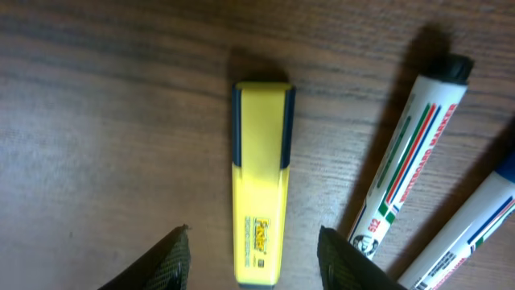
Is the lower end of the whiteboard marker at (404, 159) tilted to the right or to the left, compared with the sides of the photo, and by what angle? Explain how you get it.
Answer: Ends: lower (360, 253); upper (452, 54)
Result: 25 degrees left
